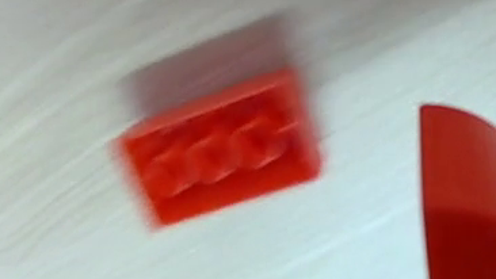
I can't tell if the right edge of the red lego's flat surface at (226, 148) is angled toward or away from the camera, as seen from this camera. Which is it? toward the camera
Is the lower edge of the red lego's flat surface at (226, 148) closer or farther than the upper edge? farther
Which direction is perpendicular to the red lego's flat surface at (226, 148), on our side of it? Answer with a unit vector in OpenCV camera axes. x=-0.22, y=0.26, z=-0.94
